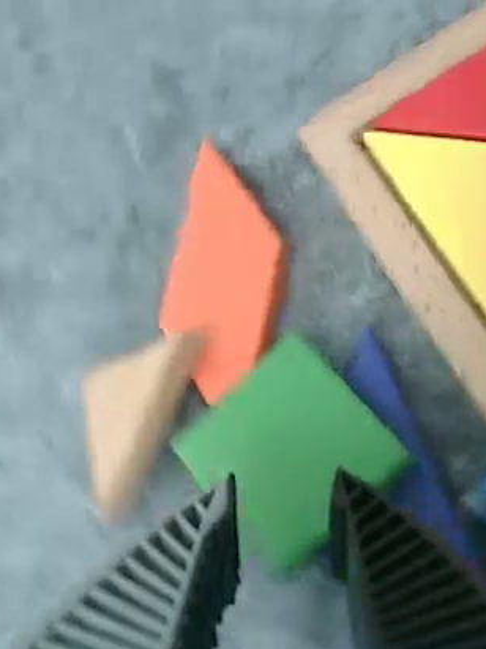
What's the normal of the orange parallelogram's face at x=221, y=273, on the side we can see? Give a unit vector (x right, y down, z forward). (-0.36, -0.23, -0.91)
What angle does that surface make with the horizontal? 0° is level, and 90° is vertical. 3°
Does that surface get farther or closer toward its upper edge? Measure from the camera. farther
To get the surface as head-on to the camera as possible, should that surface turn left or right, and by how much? turn it 23° right
